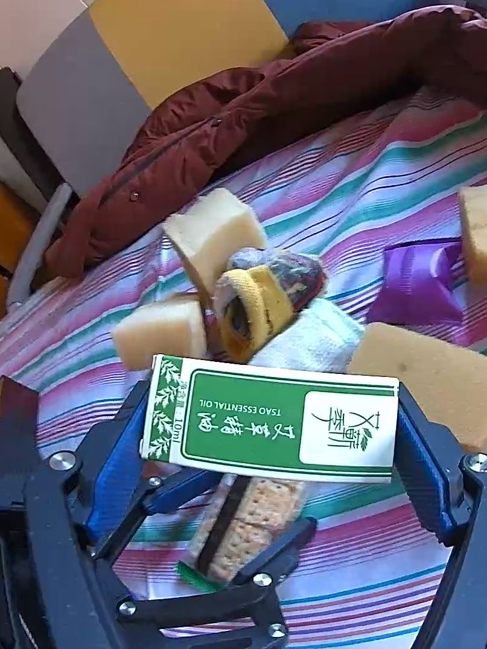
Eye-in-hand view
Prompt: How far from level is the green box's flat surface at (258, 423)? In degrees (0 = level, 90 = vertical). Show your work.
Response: Normal (right, down, forward): (-0.13, -0.26, -0.96)
Up: (-0.51, -0.46, -0.73)
Result: 29 degrees.

